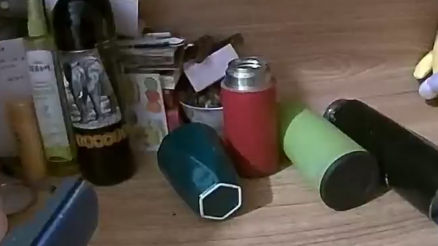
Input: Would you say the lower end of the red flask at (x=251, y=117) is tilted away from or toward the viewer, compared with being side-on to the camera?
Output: Away
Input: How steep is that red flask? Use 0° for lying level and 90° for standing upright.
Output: 86°
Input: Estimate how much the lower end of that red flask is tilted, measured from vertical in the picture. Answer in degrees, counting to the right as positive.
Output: 4
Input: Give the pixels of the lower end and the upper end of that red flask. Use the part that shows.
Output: (x=255, y=177) and (x=246, y=58)
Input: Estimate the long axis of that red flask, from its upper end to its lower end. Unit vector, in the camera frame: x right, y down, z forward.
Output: (0.09, 0.93, 0.36)
